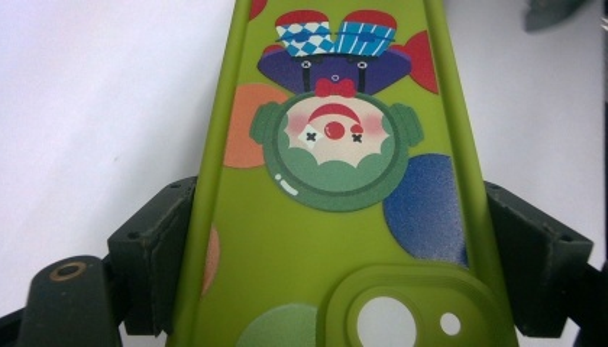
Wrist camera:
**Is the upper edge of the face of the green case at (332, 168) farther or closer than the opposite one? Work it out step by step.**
Normal (right, down, forward): (-0.04, -0.42, -0.91)
Result: farther

